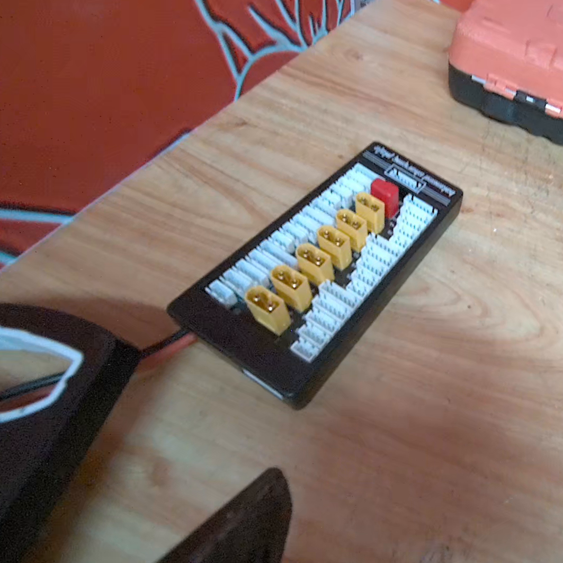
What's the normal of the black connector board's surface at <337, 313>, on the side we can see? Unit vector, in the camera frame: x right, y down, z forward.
x=-0.18, y=-0.54, z=-0.82
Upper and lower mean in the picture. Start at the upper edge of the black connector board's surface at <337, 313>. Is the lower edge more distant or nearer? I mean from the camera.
nearer
